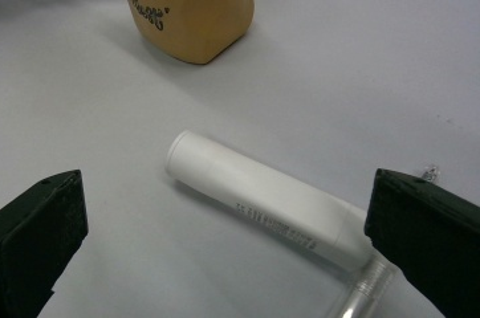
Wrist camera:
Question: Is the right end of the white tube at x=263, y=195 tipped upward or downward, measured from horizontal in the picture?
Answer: Downward.

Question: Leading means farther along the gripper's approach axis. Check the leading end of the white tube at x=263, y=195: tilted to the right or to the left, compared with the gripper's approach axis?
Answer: To the left.

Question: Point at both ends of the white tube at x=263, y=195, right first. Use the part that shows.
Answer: x=374, y=250 and x=170, y=149

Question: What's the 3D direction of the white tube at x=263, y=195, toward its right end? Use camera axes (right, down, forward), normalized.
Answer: x=0.88, y=0.41, z=-0.23

